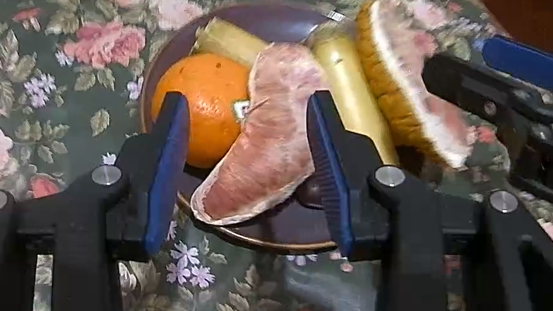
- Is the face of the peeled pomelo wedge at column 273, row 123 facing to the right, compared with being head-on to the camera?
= no
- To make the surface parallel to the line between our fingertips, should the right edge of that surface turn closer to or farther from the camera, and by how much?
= turn it farther from the camera by 12 degrees
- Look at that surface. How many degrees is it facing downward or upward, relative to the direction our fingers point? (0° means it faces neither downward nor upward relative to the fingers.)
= upward by 39 degrees
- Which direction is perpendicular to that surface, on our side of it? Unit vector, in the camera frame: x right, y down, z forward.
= x=-0.14, y=-0.02, z=-0.99
